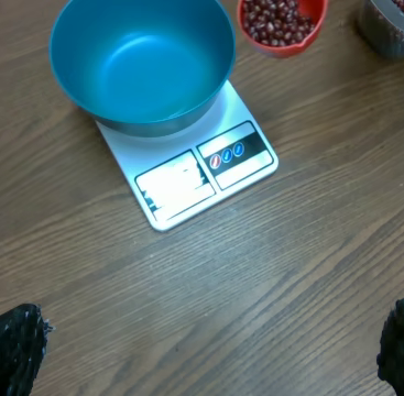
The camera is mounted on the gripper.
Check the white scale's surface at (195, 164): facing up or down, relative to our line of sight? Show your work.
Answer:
Normal (right, down, forward): x=0.05, y=-0.21, z=-0.98
Result: up
